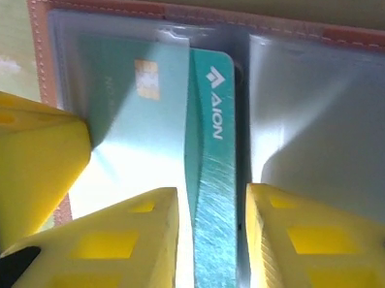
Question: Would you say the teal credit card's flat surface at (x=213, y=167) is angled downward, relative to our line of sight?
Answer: yes

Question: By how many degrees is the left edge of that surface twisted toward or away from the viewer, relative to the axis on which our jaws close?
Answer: 28 degrees away from the viewer

